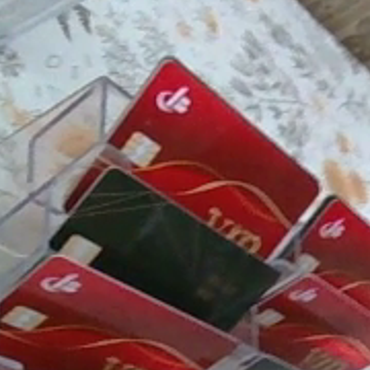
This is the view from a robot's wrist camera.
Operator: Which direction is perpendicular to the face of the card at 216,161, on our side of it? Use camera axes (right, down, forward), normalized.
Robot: x=0.47, y=0.45, z=-0.76
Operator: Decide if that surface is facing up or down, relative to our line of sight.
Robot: Down
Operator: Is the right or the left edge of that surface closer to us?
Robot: The left edge
